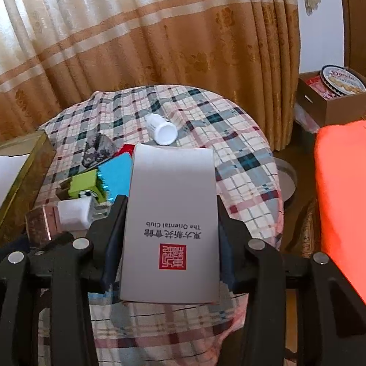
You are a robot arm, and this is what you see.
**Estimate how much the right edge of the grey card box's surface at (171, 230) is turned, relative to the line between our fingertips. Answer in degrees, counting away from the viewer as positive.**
1

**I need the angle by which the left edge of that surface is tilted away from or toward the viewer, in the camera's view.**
2 degrees toward

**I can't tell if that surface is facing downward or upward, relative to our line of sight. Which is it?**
up

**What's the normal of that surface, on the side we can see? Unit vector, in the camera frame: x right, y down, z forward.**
(0.09, -0.46, -0.88)

